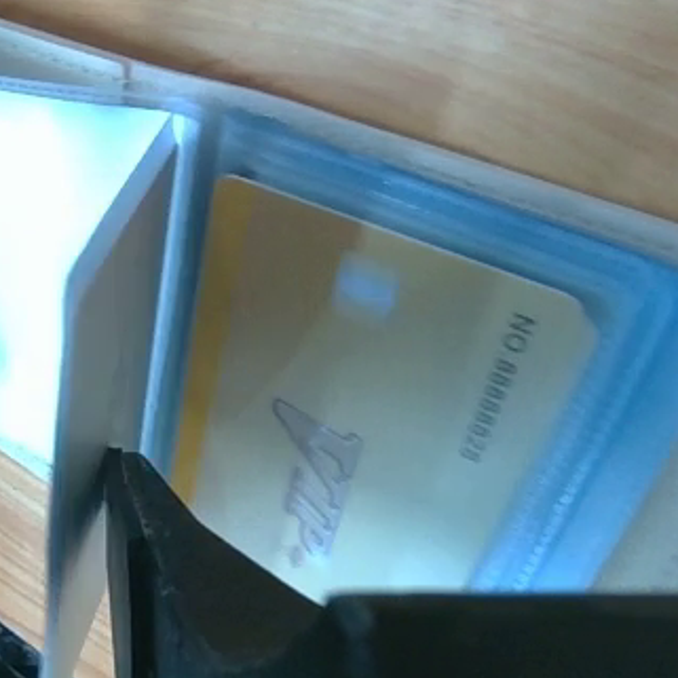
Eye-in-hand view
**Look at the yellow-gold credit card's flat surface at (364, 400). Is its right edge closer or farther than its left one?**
closer

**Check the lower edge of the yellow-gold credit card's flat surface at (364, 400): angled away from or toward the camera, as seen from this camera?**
away

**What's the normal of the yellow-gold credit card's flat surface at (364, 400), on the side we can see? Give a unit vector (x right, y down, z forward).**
[-0.44, 0.39, -0.81]

